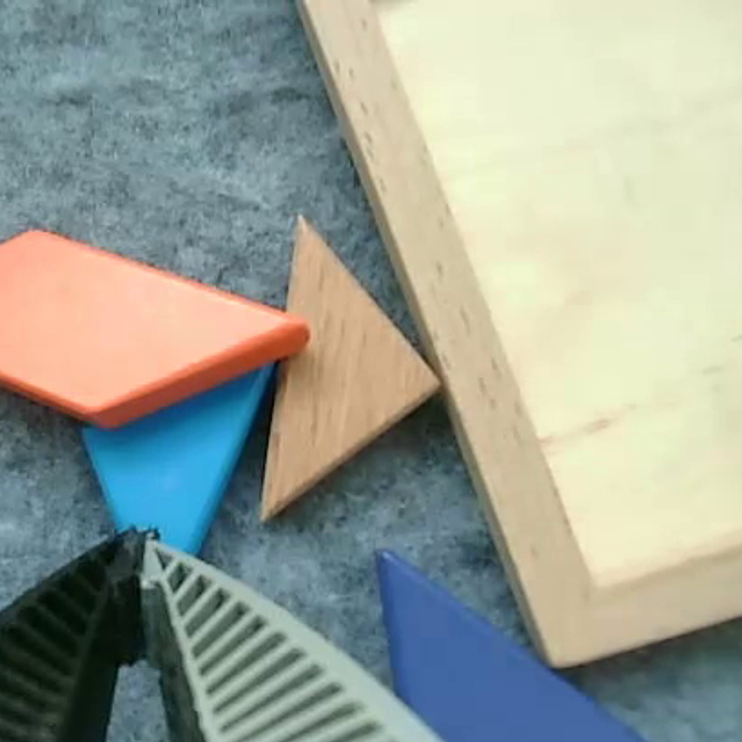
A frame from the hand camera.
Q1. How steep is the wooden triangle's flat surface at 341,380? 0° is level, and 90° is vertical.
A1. 2 degrees

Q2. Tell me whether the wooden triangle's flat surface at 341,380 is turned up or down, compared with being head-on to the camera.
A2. Up

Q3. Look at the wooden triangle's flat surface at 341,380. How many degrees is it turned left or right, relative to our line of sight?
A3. 0 degrees

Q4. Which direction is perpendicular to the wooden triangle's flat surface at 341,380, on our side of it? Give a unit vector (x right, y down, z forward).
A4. x=0.04, y=-0.16, z=-0.99

